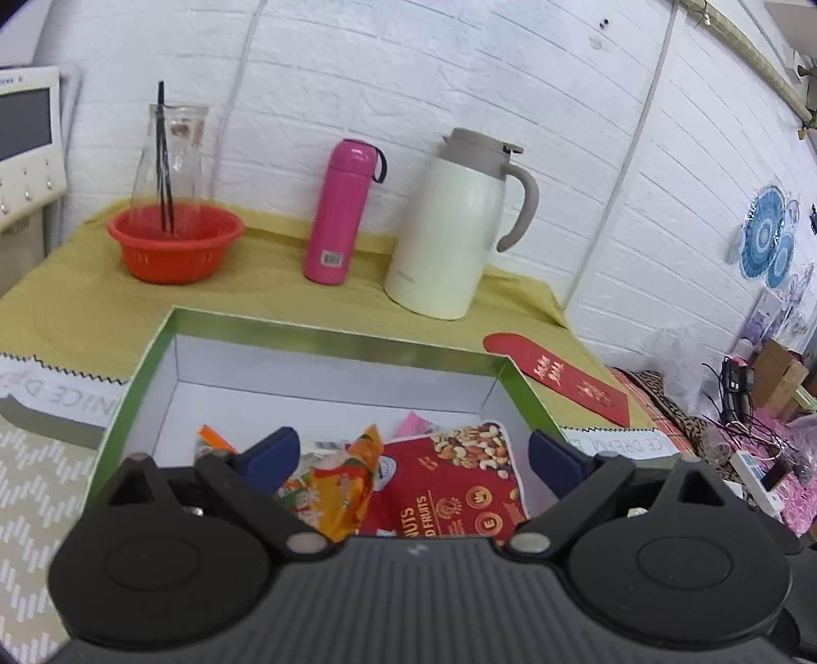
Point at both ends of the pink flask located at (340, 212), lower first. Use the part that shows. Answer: (321, 283) and (362, 141)
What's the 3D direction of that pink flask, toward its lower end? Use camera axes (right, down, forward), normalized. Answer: [-0.30, 0.88, 0.37]
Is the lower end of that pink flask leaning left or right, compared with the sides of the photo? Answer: Left
